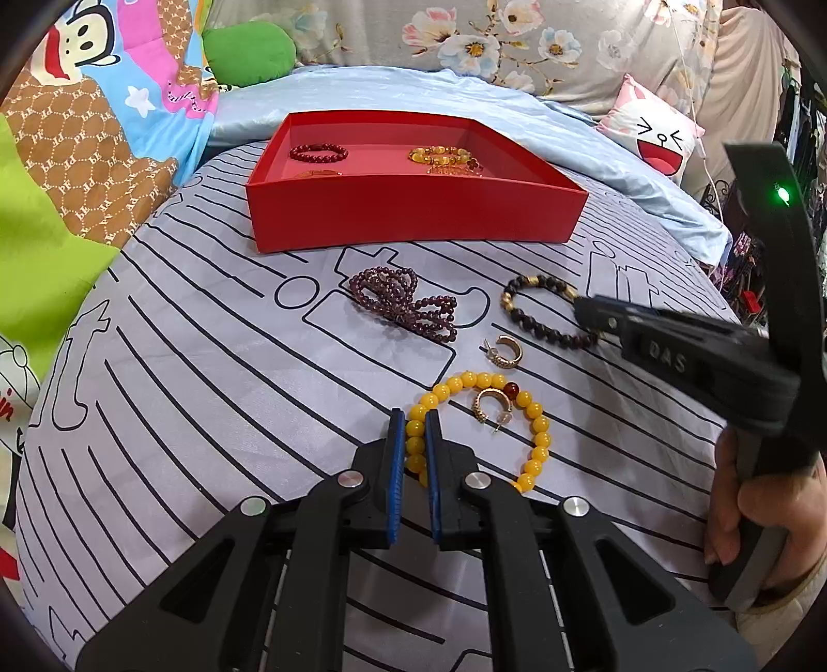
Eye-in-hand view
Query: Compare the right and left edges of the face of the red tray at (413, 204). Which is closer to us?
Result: the left edge
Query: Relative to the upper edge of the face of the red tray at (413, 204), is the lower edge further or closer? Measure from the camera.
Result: further
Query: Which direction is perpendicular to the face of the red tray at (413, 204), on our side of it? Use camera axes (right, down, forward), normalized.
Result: (0.23, 0.79, -0.57)
